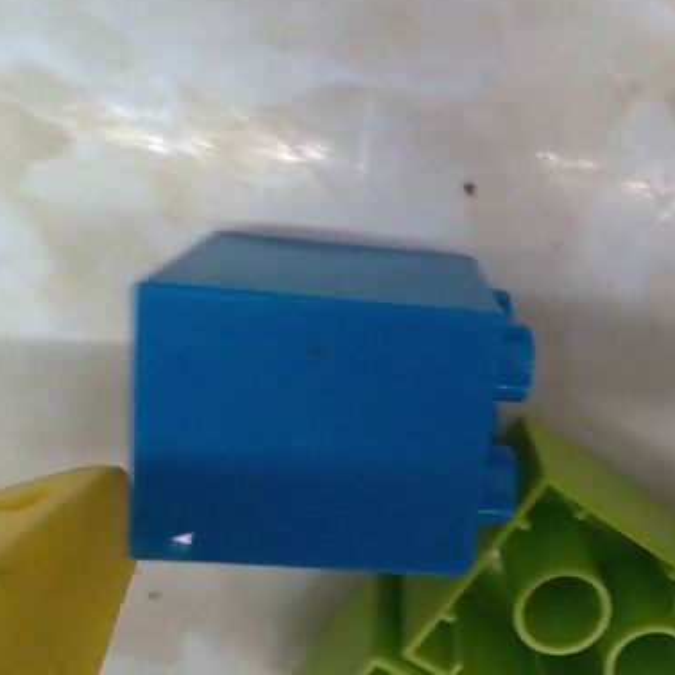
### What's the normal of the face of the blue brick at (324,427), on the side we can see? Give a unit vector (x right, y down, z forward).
[-0.07, 0.31, -0.95]

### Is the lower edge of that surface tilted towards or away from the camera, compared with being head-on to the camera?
away

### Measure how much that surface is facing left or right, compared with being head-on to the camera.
left by 5°

